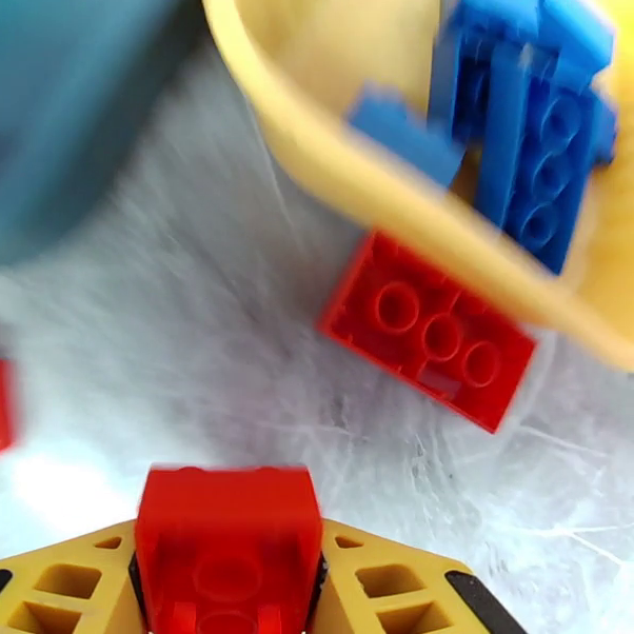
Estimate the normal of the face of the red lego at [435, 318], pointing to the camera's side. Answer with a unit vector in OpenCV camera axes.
[0.10, 0.04, -0.99]
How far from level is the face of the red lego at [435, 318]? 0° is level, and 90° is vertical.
3 degrees
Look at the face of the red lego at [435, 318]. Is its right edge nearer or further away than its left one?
Further away
